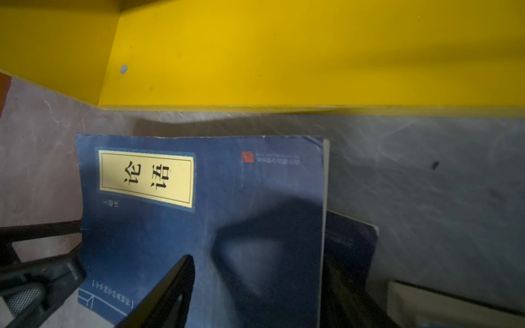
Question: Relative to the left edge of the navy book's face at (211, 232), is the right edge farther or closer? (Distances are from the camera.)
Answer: Closer

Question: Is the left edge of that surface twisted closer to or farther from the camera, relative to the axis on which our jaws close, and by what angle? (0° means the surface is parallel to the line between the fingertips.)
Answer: Farther from the camera by 25 deg

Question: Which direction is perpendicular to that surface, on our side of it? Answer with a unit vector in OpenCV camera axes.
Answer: (-0.38, -0.02, -0.93)

